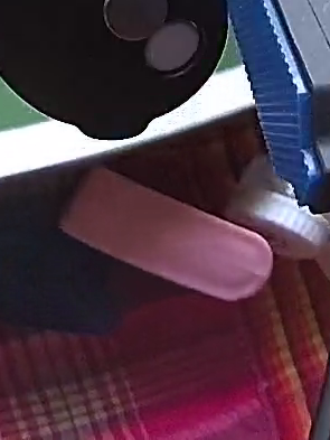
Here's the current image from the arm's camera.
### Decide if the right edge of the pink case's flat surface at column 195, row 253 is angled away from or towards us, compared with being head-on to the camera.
away from us

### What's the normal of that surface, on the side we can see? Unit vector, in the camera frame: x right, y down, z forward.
(0.27, 0.17, -0.95)

